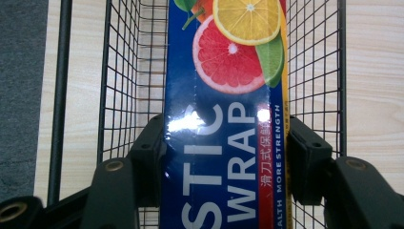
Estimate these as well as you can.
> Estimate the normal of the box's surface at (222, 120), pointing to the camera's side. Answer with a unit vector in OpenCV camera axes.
[0.00, -0.14, -0.99]
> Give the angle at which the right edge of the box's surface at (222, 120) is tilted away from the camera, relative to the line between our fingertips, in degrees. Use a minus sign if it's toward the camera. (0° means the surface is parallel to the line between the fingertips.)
0
